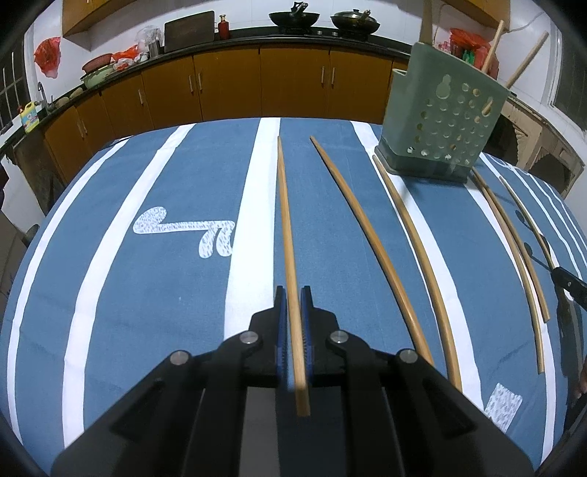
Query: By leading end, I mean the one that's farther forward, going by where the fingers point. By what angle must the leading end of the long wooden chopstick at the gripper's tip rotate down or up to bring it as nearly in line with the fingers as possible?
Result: Turn it down by 34°.
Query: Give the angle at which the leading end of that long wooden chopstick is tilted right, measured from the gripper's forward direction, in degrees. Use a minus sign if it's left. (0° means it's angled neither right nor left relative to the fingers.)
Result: -5
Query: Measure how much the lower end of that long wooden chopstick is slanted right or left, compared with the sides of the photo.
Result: Right by 5°.
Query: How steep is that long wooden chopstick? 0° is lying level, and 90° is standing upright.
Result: 2°.
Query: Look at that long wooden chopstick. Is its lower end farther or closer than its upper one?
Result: Closer.
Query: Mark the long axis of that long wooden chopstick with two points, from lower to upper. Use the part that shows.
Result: (304,416) and (278,136)
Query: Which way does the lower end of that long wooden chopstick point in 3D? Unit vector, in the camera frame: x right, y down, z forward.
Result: x=0.08, y=0.75, z=-0.65
